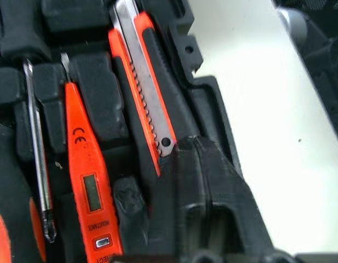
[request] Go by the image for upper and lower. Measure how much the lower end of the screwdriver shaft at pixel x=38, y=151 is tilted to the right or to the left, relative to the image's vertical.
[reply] to the right by 8°
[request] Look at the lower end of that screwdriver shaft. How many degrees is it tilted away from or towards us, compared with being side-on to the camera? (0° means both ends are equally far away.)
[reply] towards us by 10°
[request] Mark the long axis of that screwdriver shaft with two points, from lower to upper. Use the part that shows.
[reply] x=51, y=242 and x=26, y=59
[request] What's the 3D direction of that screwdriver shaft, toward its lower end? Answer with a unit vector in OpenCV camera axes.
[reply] (0.21, 0.97, -0.14)
